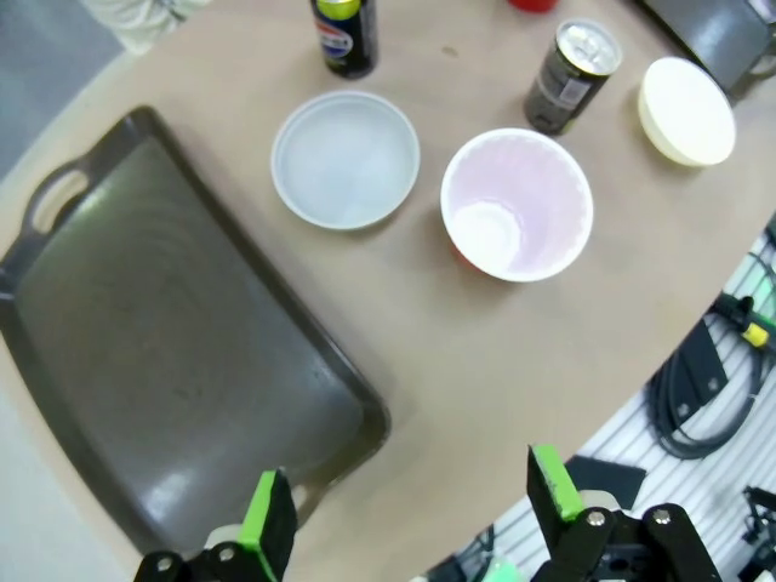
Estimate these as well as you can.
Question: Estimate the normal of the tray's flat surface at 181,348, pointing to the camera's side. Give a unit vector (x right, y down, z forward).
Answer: (0.00, -0.08, -1.00)

